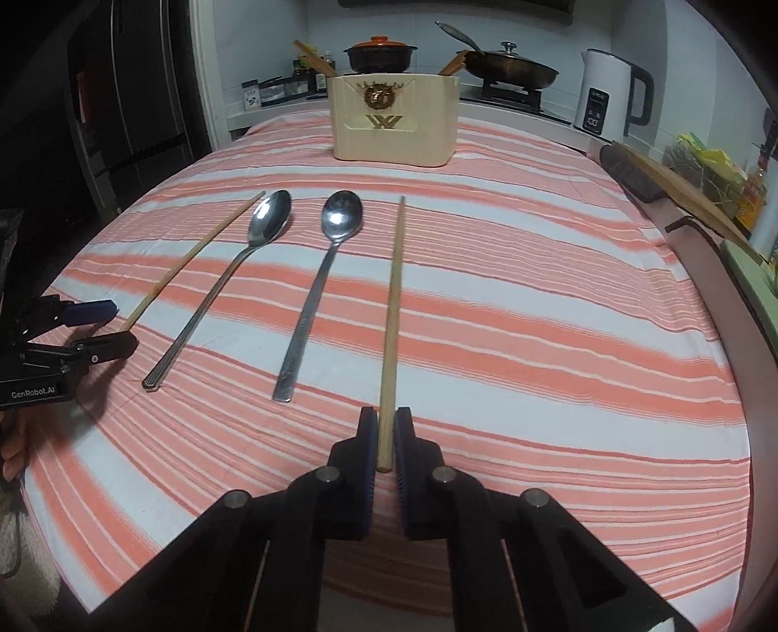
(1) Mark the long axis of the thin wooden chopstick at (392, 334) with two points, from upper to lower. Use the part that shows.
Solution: (401, 196) and (381, 472)
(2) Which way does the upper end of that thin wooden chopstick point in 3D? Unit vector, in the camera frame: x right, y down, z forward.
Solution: x=0.06, y=-0.72, z=0.69
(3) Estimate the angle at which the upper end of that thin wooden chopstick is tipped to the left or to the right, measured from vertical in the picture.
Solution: 4 degrees right
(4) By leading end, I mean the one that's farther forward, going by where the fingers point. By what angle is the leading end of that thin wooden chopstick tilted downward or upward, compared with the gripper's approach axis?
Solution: 35 degrees up
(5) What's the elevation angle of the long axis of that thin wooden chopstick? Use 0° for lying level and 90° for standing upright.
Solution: 1 degree
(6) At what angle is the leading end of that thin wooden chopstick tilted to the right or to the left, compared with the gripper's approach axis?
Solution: 5 degrees right
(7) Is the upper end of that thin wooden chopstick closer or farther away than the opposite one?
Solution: farther away
